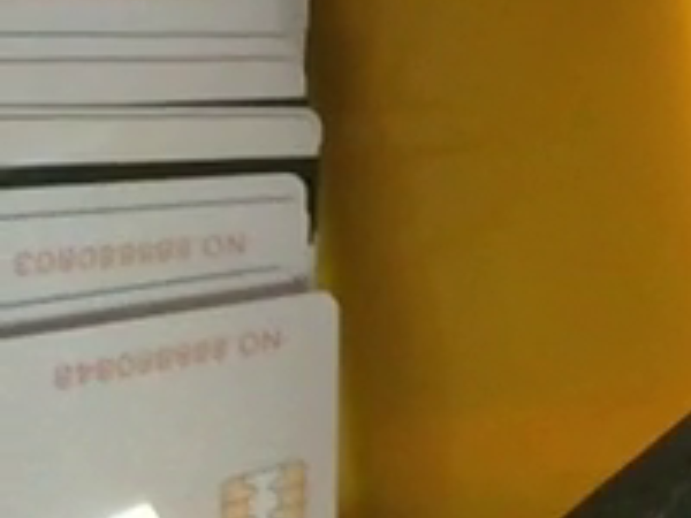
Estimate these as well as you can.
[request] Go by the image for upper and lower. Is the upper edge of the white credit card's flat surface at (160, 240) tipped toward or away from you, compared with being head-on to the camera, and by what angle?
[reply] away from me by 5°
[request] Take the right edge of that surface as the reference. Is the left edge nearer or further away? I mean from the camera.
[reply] nearer
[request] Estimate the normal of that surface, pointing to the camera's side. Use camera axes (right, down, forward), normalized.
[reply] [0.58, -0.07, -0.81]
